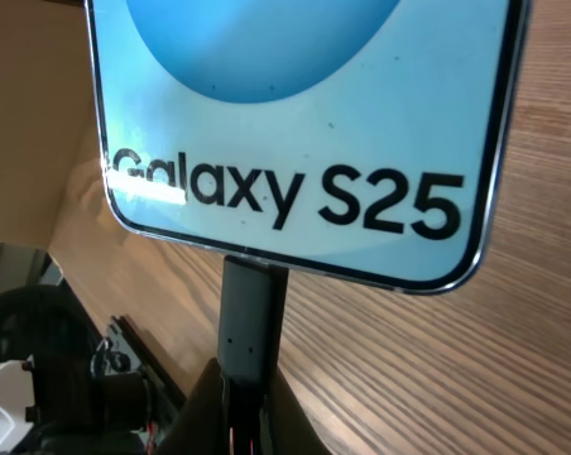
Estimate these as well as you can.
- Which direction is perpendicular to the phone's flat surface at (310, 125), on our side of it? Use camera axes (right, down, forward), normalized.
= (-0.41, 0.26, -0.87)
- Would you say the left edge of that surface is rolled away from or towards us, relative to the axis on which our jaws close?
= away from us
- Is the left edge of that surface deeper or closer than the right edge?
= deeper
